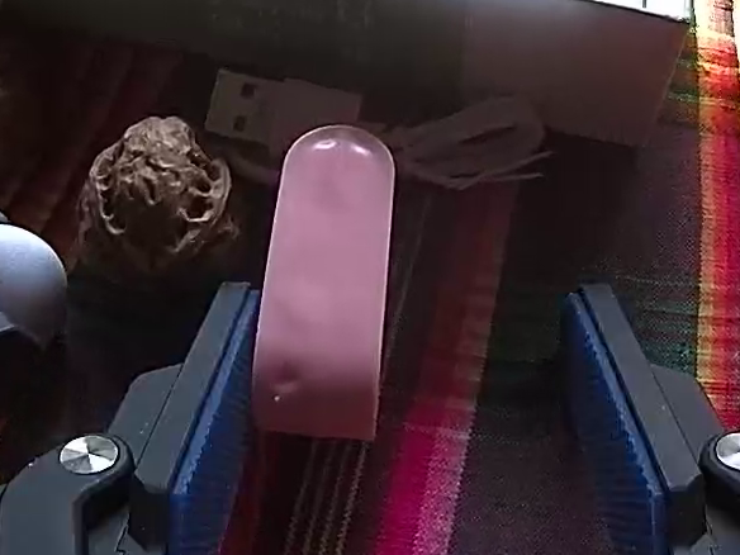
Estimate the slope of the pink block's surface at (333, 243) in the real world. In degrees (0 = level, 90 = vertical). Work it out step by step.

Normal (right, down, forward): x=0.02, y=-0.40, z=-0.92
Up: x=-0.03, y=-0.44, z=-0.90
Result: 4 deg

